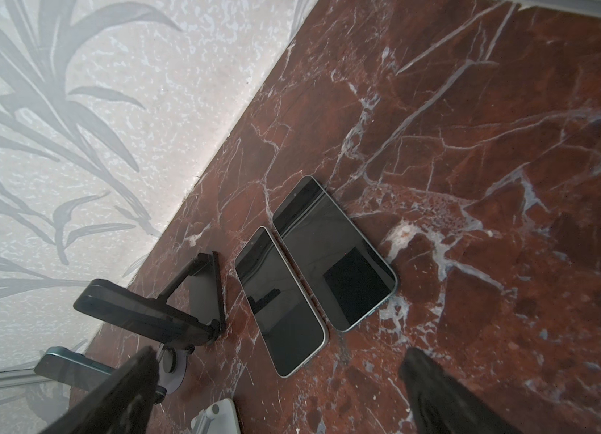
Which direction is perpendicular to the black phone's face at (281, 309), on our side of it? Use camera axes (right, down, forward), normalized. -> [-0.59, -0.25, -0.77]
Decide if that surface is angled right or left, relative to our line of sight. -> Left
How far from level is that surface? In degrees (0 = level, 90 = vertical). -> 1 degree
